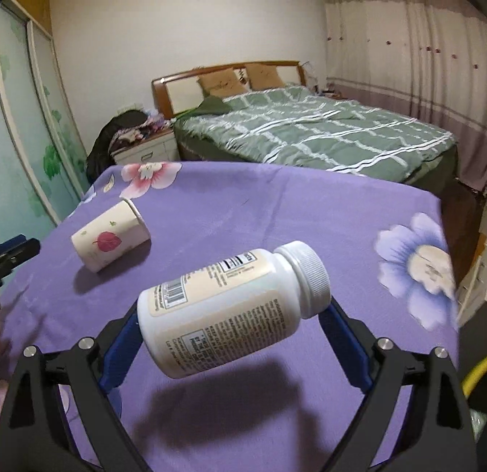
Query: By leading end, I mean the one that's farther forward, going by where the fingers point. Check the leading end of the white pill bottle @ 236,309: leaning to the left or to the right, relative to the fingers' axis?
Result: Right.
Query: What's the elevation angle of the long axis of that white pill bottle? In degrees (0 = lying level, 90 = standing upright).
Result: 1 degree.
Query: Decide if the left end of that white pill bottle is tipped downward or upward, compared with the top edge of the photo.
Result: Down.
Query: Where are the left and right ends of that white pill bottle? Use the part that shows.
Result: 145,344 and 324,266
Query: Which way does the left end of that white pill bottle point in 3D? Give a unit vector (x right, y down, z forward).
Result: (-0.90, 0.35, -0.24)
